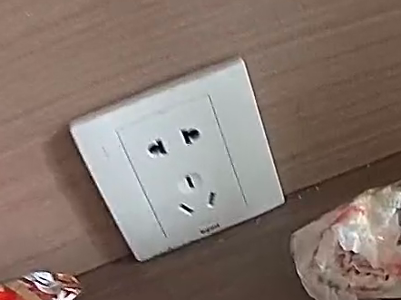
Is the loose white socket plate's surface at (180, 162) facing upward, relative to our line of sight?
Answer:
nope
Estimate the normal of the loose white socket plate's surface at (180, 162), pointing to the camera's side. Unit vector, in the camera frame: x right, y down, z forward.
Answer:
x=0.17, y=0.46, z=-0.87
